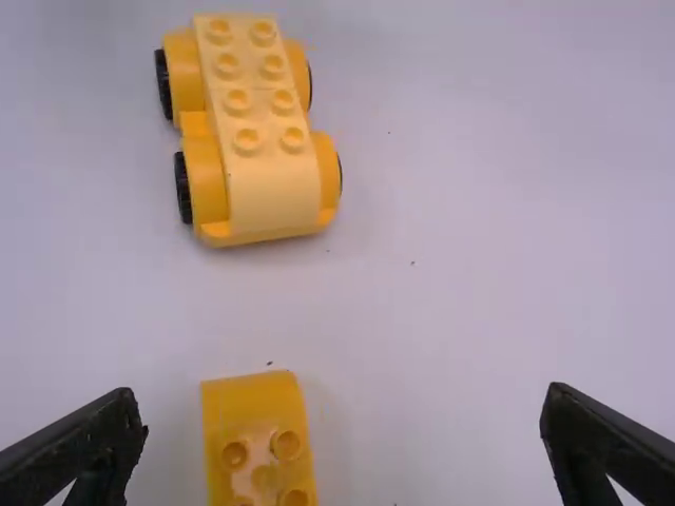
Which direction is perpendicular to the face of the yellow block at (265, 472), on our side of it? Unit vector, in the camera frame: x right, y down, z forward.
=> (0.28, -0.41, -0.87)
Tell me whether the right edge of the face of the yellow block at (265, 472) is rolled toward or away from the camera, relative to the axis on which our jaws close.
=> Away
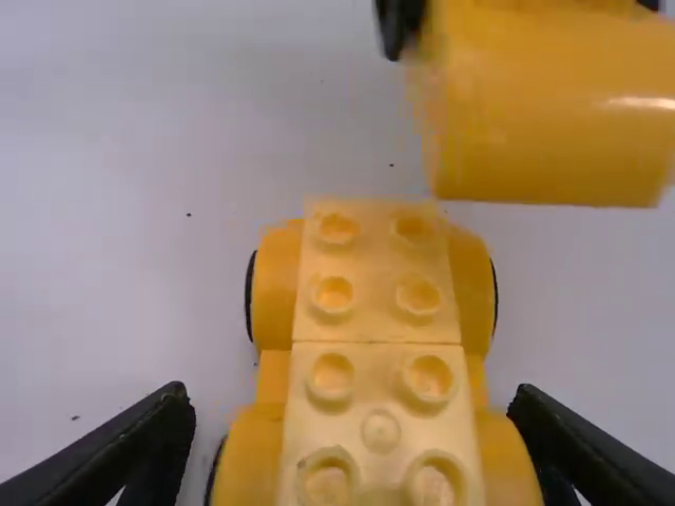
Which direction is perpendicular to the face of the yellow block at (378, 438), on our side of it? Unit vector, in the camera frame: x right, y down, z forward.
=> (-0.01, -0.59, -0.81)
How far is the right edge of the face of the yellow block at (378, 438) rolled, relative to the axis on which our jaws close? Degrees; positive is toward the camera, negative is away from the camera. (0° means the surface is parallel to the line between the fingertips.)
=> -1
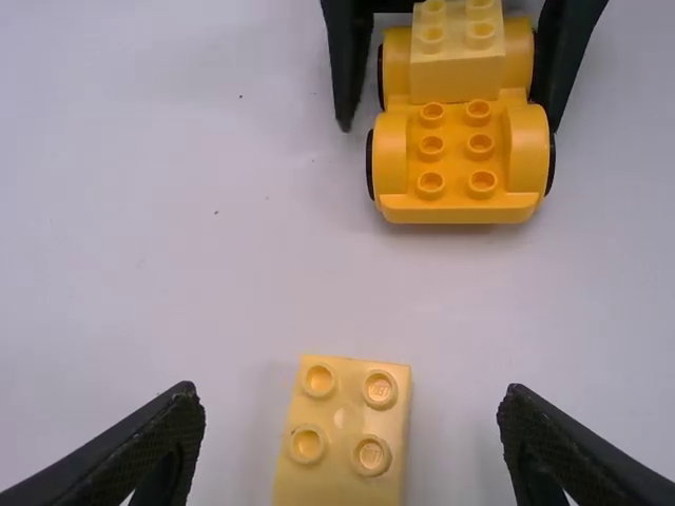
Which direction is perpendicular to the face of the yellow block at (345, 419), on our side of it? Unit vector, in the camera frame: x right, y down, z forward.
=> (-0.16, -0.47, -0.87)
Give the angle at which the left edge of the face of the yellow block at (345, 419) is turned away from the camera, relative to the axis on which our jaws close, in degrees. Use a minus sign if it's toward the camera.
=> 8
